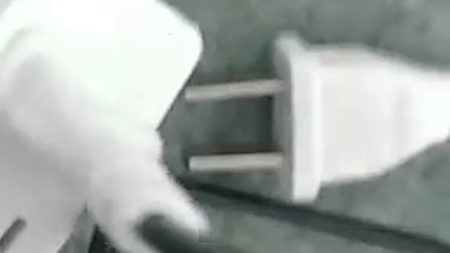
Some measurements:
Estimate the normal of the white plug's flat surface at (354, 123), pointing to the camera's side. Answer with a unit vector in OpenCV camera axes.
[0.32, 0.56, -0.77]
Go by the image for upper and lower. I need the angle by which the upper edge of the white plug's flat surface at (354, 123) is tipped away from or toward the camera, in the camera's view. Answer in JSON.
{"direction": "toward", "degrees": 37}
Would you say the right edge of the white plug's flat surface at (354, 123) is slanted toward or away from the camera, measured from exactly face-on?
away
